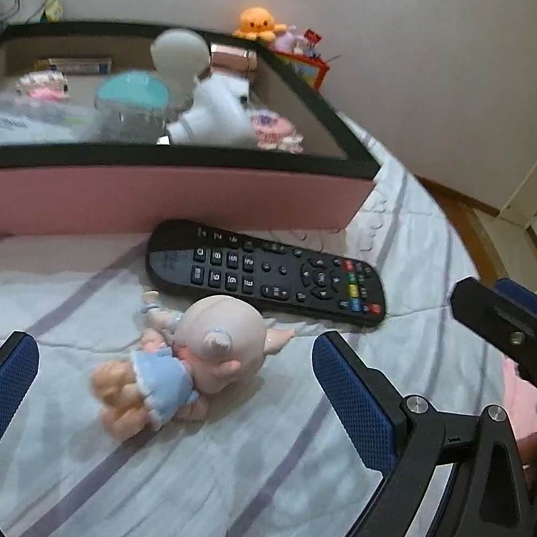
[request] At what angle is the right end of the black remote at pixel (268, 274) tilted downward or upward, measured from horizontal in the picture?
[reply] down by 12°
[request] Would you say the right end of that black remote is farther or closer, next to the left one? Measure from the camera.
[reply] farther
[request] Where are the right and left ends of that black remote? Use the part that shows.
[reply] (388, 299) and (147, 247)
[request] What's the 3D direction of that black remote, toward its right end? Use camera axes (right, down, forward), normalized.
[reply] x=0.92, y=0.20, z=0.34
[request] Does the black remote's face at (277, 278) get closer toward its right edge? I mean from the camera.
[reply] no
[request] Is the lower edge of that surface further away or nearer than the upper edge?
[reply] nearer
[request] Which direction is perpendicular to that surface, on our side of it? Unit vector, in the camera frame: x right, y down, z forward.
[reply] x=0.40, y=-0.48, z=-0.78
